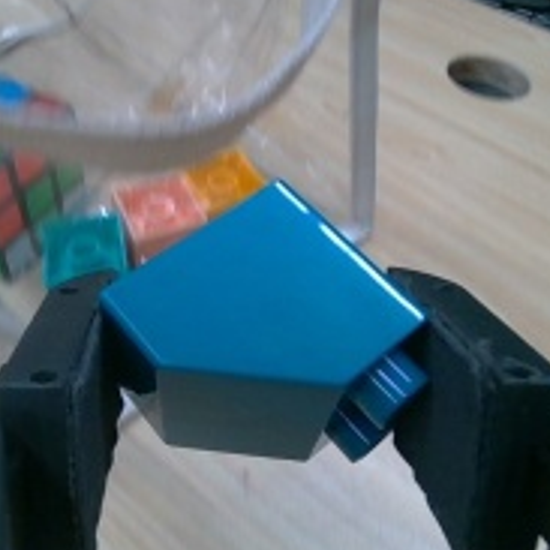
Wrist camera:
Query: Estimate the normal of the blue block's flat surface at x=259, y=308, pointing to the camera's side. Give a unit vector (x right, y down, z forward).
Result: (0.08, -0.54, -0.84)
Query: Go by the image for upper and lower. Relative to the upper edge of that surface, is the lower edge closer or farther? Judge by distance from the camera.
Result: Closer
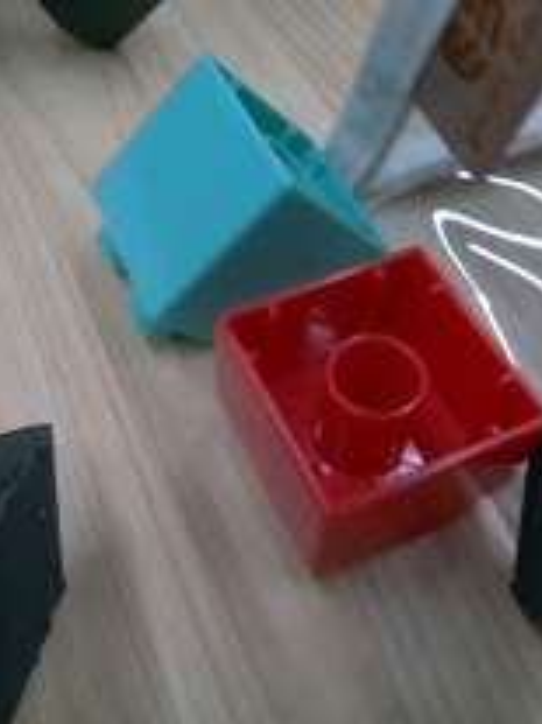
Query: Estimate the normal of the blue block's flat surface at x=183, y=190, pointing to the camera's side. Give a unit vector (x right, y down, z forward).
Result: (-0.57, -0.18, -0.80)
